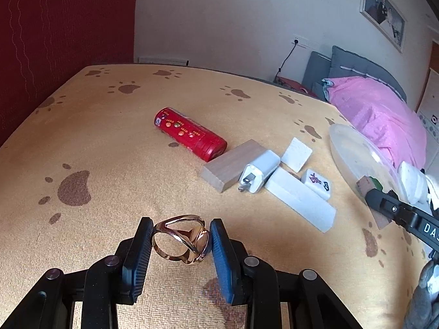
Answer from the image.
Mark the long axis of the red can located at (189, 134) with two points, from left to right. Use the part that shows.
(157, 113) and (221, 156)
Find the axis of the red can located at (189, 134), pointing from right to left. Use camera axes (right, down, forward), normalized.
x=-0.76, y=-0.56, z=0.32
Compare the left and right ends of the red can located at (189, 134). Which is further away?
left
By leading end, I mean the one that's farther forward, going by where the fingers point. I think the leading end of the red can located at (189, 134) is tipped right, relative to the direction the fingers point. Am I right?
no
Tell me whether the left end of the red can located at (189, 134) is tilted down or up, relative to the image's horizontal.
up
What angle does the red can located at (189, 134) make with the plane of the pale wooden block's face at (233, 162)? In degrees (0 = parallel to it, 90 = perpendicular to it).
2 degrees
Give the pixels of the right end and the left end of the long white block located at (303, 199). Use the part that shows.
(333, 223) and (271, 175)
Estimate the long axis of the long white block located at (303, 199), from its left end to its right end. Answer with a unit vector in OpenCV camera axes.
x=0.78, y=0.55, z=-0.30
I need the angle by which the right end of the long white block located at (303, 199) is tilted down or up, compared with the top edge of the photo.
down by 38 degrees
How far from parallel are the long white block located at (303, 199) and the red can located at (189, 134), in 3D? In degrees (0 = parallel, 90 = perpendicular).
2 degrees
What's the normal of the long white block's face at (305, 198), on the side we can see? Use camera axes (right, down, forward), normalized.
x=0.24, y=-0.70, z=-0.67
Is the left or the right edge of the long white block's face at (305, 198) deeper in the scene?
right
